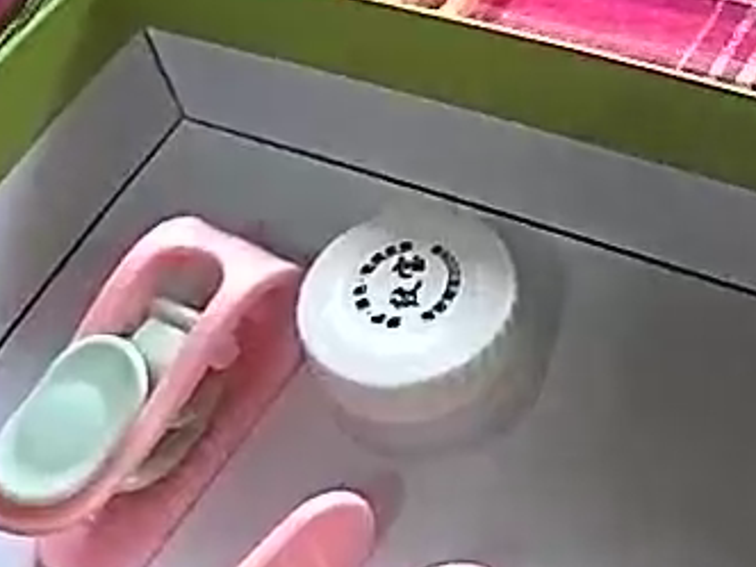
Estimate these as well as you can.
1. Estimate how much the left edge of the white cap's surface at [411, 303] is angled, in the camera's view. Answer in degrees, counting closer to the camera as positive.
-15
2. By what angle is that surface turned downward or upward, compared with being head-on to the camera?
upward by 37°
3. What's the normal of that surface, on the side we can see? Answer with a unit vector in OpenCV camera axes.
(-0.23, -0.60, -0.77)
